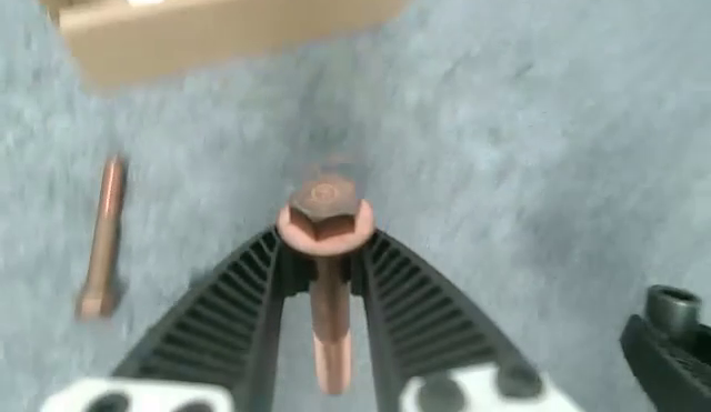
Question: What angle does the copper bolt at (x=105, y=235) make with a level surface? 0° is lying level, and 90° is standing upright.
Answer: 6 degrees

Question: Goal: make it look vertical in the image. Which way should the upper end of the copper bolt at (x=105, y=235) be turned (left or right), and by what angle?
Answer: turn it left by 8 degrees

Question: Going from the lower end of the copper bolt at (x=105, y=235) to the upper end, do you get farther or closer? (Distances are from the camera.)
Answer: farther

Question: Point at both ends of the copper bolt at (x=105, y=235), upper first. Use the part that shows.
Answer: (x=116, y=156) and (x=94, y=318)

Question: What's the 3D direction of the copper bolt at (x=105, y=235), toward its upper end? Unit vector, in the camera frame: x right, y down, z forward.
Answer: (-0.06, -0.96, 0.27)

